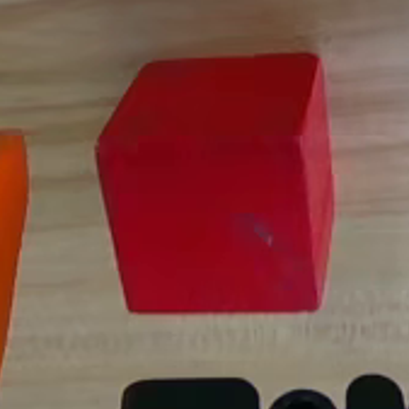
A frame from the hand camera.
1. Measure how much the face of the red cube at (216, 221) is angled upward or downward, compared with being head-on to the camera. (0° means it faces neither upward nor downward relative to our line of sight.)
Downward by 31°.
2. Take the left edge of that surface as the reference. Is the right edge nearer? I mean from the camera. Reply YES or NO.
YES
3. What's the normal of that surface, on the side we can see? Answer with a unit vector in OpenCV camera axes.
[-0.19, 0.50, -0.85]
